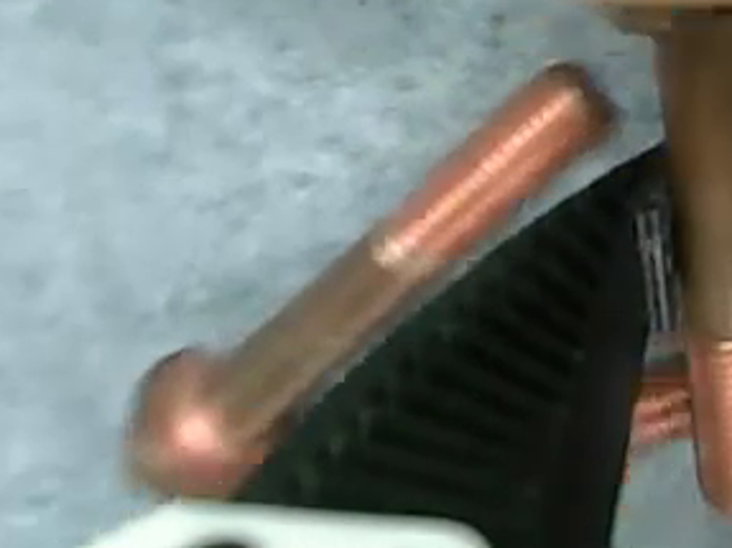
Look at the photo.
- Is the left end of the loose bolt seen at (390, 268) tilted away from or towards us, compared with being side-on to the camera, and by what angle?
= away from us by 33 deg
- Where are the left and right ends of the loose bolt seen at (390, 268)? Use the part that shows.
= (139, 485) and (600, 86)
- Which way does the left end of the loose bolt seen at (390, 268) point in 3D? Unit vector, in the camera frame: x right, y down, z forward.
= [-0.63, 0.56, 0.54]
